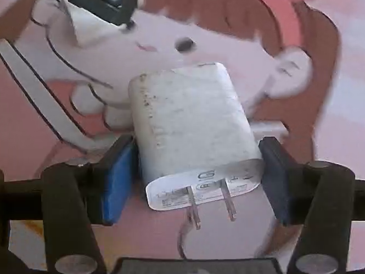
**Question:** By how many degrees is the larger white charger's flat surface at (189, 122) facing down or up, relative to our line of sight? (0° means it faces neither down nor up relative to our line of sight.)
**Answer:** 39° up

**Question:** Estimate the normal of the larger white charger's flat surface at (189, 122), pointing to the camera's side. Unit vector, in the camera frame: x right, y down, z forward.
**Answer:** [-0.05, -0.60, -0.79]

